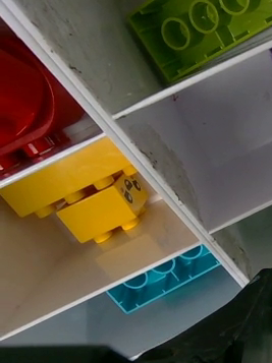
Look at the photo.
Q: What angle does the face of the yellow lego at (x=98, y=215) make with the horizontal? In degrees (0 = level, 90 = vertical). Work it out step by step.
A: Normal (right, down, forward): (-0.22, 0.29, -0.93)
Up: (-0.19, 0.30, -0.94)
Result: 2°
